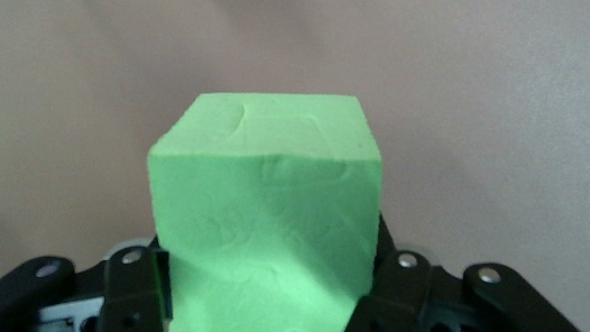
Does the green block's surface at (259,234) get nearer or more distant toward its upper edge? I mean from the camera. Nearer
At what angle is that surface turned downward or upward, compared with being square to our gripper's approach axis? 10 deg downward
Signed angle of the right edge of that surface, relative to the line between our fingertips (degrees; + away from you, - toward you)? -2
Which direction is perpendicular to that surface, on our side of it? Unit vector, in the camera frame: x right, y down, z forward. x=-0.06, y=0.47, z=-0.88
